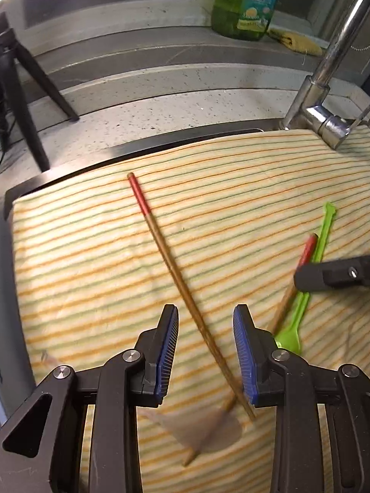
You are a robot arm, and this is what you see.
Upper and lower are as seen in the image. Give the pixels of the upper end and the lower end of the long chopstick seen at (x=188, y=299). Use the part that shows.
(x=130, y=172) and (x=254, y=419)
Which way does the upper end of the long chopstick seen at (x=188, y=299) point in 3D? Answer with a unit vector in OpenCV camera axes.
x=-0.43, y=-0.85, z=0.29
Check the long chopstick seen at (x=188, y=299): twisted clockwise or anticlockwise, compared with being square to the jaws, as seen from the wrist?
anticlockwise
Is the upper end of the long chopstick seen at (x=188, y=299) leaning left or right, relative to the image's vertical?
left
